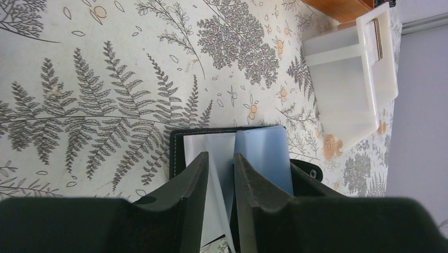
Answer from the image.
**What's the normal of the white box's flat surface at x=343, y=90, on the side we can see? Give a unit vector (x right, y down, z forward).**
[-0.77, 0.45, -0.46]

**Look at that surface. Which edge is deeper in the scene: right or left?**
Left.

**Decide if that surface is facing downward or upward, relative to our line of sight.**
Down.

